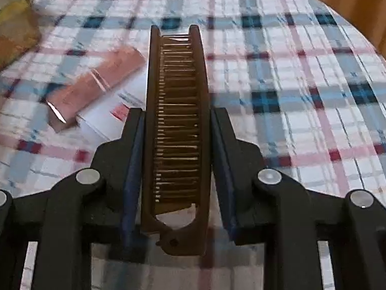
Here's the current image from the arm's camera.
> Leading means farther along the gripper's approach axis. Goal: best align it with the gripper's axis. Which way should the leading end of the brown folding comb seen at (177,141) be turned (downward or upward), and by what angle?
Turn it 32° downward.
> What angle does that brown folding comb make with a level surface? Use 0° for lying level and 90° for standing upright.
12°.
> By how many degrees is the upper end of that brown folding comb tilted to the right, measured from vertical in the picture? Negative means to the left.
1
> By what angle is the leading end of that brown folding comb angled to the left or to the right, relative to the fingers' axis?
1° to the right.
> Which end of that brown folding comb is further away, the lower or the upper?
The upper end.
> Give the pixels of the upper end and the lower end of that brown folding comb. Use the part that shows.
(178,25) and (176,255)
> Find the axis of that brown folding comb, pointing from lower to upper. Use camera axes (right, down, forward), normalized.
(-0.02, -0.92, 0.39)
